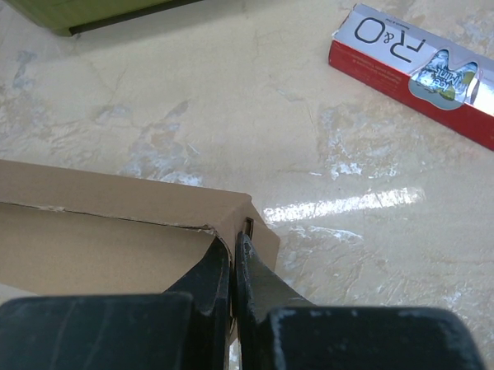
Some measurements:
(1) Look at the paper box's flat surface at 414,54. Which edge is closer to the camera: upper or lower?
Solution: The lower edge.
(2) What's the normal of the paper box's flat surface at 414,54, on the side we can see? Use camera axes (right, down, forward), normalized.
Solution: x=-0.19, y=-0.22, z=-0.96
